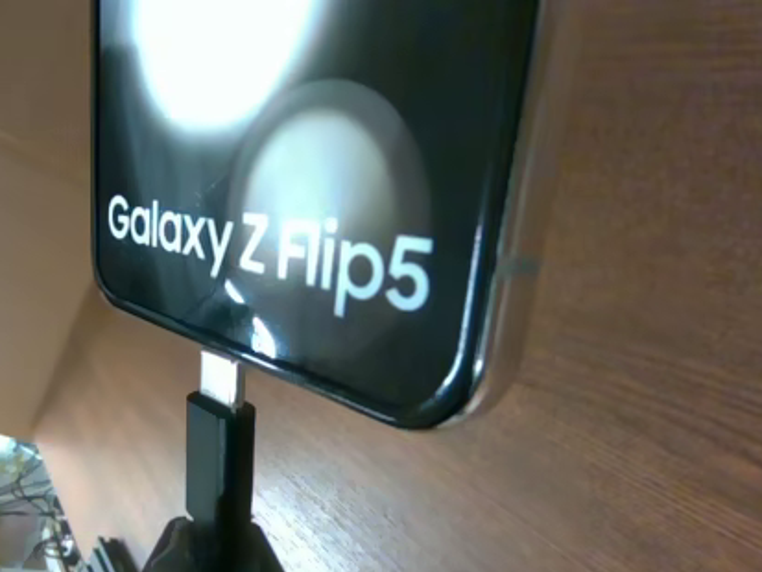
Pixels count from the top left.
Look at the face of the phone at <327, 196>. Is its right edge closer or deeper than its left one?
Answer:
Closer
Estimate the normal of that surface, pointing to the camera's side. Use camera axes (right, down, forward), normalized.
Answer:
x=-0.57, y=0.04, z=-0.82
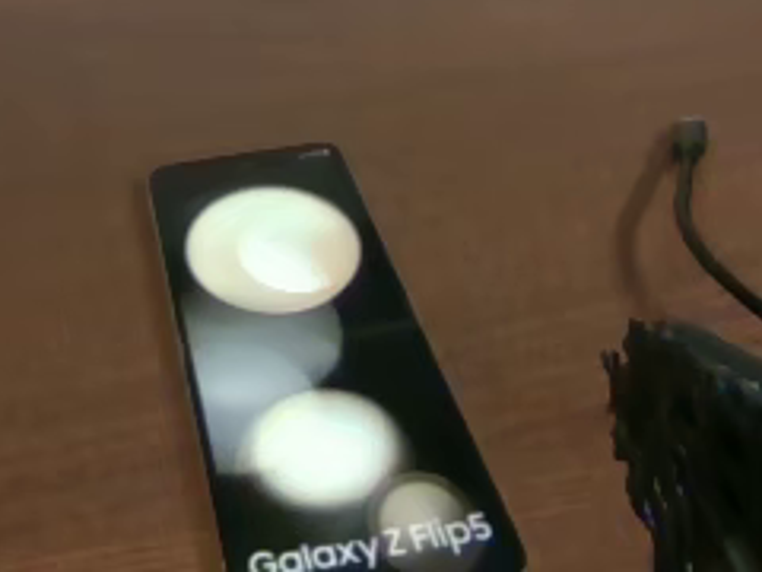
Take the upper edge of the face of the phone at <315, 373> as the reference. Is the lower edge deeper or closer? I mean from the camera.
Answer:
Closer
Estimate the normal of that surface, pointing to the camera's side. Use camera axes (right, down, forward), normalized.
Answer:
x=0.07, y=-0.68, z=-0.73
